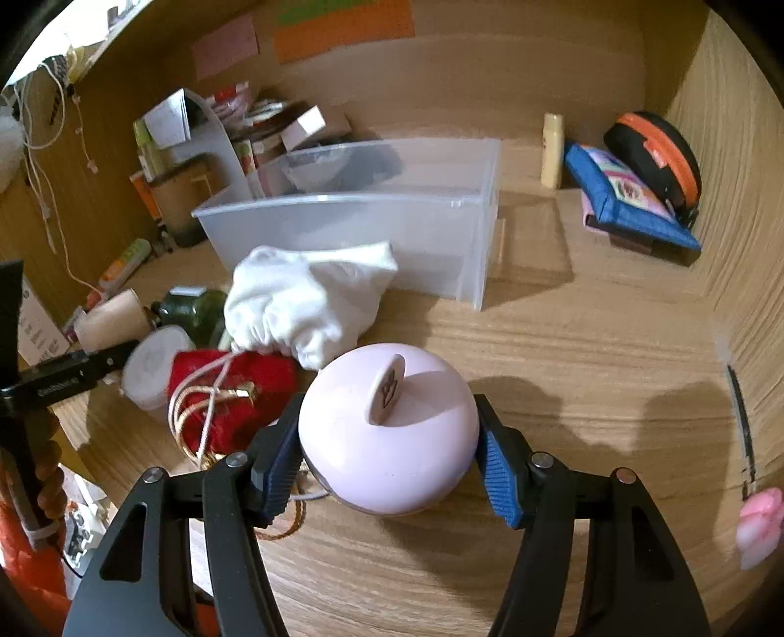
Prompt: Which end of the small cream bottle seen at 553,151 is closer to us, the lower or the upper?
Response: upper

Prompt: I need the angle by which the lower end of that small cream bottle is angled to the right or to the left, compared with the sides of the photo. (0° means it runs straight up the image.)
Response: 3 degrees left

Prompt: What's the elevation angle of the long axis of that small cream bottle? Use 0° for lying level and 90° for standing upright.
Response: 86 degrees

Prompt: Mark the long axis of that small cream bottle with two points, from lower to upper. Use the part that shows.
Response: 549,191 and 554,113

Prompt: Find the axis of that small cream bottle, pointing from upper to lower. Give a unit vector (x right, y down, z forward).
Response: [0.16, 0.67, 0.73]

